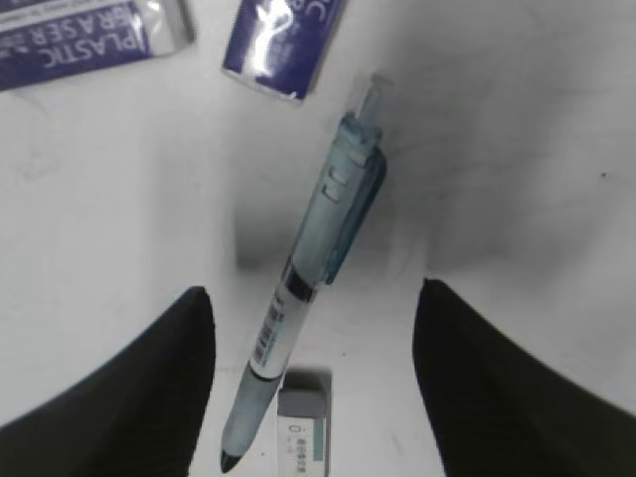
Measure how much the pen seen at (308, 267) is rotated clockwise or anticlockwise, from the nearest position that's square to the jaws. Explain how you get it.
Ends: lower (221, 471); upper (387, 82)
Axis, upper to lower (right, down, forward): [-0.34, 0.81, 0.48]
Fingers: [-0.02, -0.45, 0.89]
Result: 20° clockwise.
